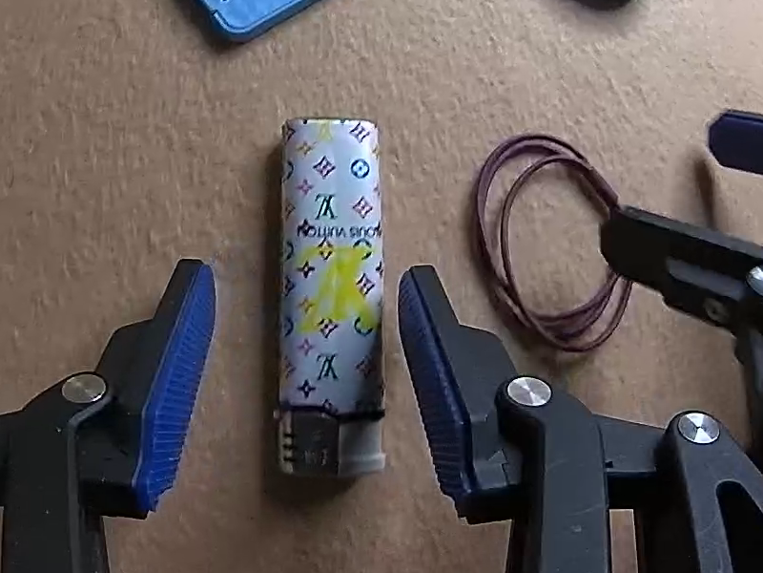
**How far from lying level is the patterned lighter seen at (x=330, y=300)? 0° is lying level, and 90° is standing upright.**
2°

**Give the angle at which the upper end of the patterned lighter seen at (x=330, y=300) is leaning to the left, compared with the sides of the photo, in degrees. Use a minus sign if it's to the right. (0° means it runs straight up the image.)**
0

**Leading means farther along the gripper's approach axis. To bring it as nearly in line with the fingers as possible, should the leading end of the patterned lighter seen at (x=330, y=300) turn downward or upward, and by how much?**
Turn it down by 56°

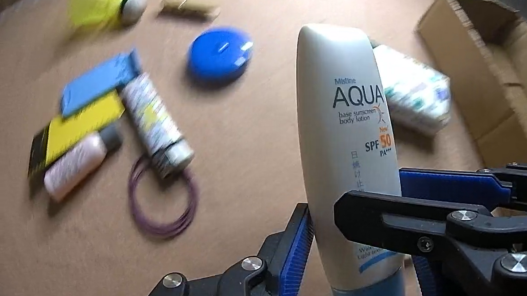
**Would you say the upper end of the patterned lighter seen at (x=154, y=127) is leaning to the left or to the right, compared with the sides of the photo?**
Left

